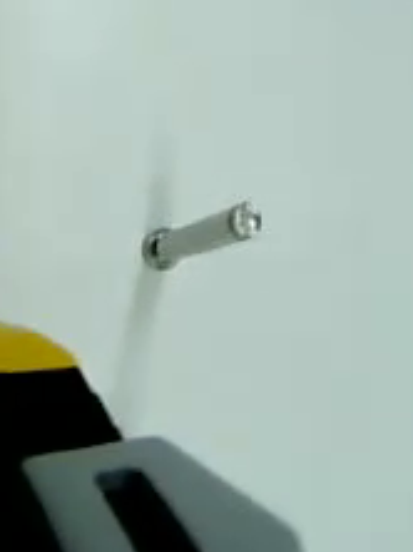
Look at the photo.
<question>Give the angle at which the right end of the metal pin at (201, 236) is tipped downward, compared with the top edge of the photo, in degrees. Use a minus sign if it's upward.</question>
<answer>-19</answer>
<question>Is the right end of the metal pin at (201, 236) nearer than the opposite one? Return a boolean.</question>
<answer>true</answer>
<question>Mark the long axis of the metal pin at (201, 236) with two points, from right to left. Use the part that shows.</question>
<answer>(259, 214) and (142, 255)</answer>
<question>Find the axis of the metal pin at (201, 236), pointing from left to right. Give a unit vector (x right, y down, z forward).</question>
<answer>x=0.55, y=-0.09, z=-0.83</answer>
